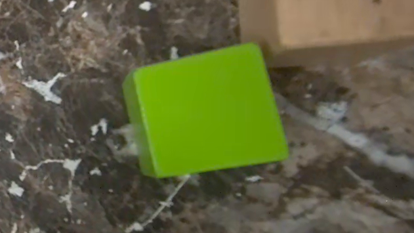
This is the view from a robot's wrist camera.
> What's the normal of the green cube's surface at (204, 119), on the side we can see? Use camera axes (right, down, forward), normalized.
x=0.22, y=-0.05, z=-0.97
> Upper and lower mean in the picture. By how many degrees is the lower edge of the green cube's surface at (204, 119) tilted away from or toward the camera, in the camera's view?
3° toward the camera
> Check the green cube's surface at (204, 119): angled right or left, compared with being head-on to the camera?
right
